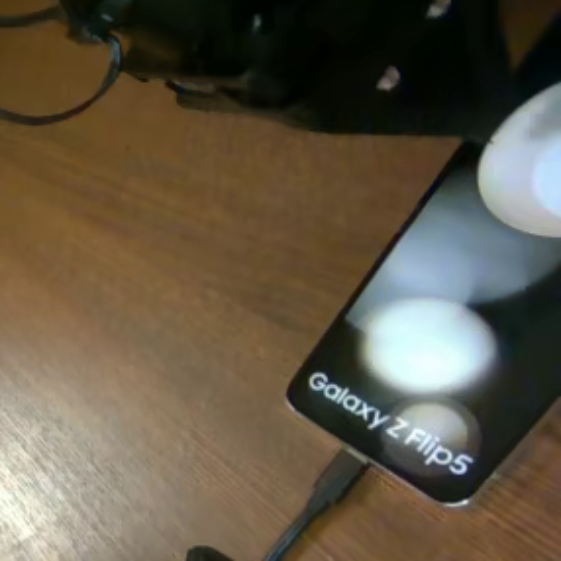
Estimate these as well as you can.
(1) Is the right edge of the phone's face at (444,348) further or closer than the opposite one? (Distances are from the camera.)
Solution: Closer
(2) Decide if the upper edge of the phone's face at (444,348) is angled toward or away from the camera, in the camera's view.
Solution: Away
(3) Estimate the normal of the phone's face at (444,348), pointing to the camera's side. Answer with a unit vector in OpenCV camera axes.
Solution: (-0.43, -0.31, -0.85)
